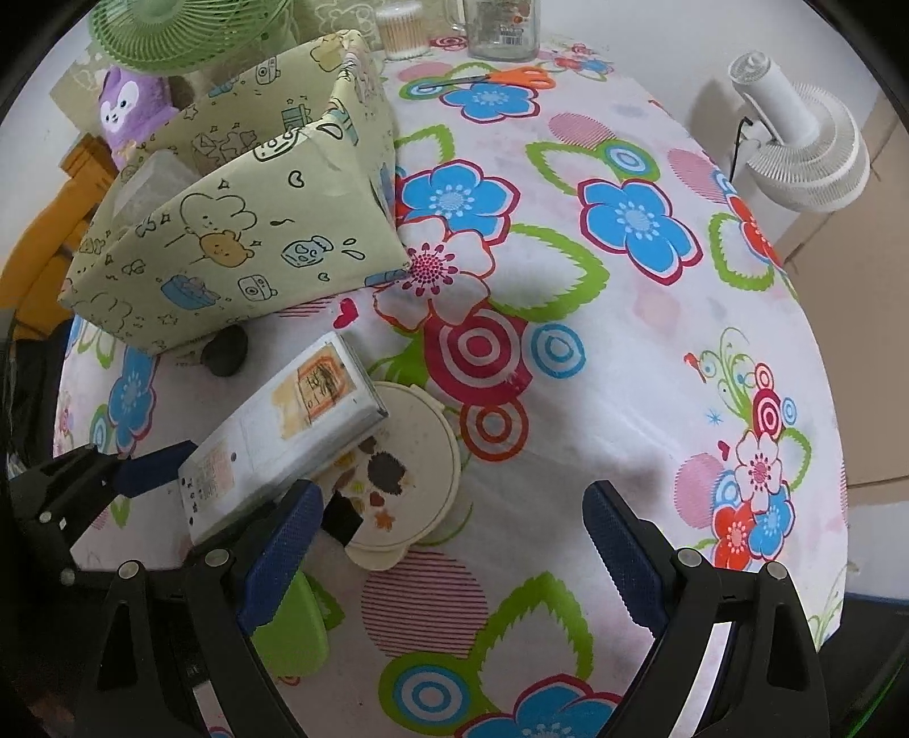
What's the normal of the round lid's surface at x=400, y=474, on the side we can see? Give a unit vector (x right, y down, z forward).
(-0.10, -0.29, -0.95)

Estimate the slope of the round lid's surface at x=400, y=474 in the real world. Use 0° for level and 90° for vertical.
1 degree

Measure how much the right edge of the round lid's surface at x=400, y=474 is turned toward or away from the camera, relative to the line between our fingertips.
Toward by 6 degrees

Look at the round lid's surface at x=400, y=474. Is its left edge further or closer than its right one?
Further

